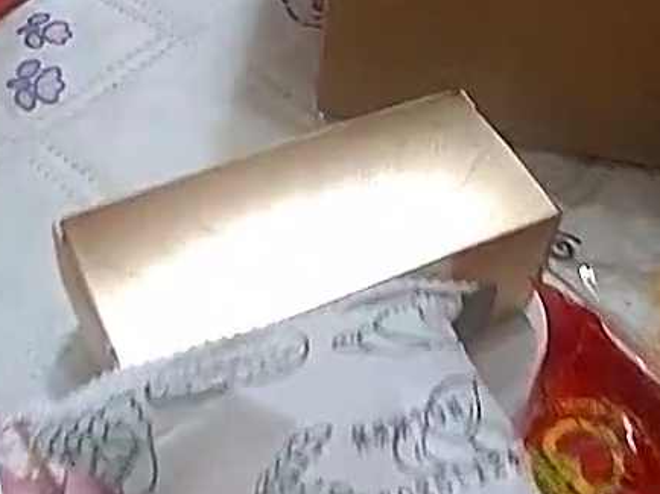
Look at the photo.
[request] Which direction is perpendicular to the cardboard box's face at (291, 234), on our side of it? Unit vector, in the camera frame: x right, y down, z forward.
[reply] x=0.07, y=-0.62, z=-0.78
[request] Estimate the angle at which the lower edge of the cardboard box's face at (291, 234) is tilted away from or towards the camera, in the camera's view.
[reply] 39 degrees towards
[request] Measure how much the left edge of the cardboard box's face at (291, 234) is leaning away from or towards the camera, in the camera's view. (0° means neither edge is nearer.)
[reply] 3 degrees towards
